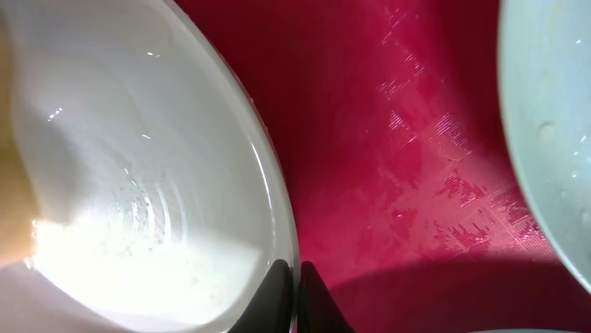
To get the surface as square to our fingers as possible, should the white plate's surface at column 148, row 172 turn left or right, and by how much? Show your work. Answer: Normal (right, down, forward): x=-0.21, y=0.34, z=-0.92
Fingers: x=0.00, y=-0.42, z=0.91
Result: turn it right by 12°
